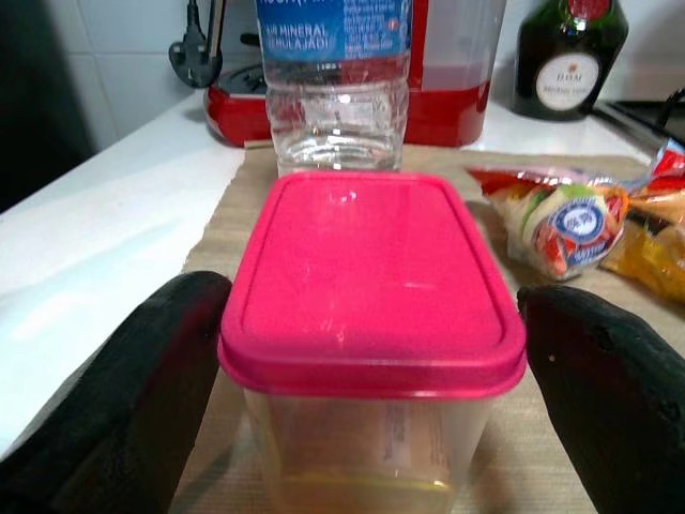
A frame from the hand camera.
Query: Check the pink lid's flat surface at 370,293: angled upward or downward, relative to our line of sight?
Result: up
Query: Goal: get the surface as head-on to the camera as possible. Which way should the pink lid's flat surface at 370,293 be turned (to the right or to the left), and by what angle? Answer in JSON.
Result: {"turn": "left", "degrees": 5}
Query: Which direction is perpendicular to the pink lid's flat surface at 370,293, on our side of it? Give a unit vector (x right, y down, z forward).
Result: [0.01, -0.84, -0.55]
